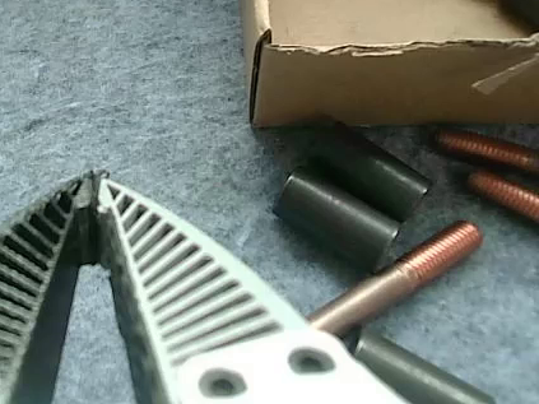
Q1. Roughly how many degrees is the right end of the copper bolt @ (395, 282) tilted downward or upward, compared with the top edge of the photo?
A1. Upward by 32 degrees

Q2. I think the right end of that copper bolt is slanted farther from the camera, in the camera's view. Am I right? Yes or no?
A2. Yes

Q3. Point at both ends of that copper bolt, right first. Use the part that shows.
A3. (478, 229) and (316, 332)

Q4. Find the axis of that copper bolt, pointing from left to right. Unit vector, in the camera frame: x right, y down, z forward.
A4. (0.82, -0.48, 0.33)

